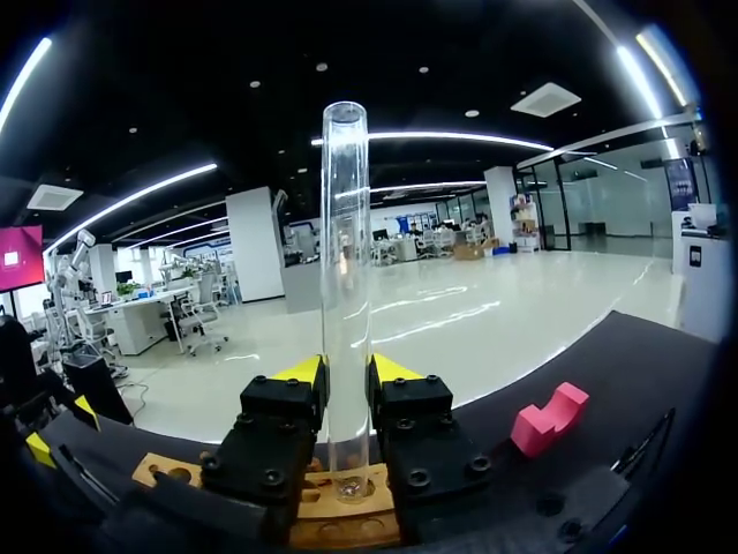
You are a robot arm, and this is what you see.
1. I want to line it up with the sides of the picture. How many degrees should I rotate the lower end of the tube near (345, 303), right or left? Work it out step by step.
Ends: lower (348, 501); upper (347, 102)
Result: 0°.
